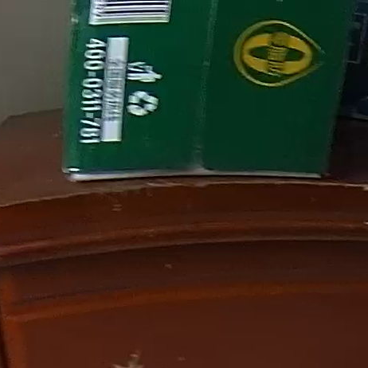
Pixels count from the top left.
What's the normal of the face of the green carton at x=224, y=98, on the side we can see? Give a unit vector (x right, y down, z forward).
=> [0.08, 0.23, -0.97]
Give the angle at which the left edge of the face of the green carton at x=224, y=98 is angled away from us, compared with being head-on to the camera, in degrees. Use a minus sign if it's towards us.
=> -8
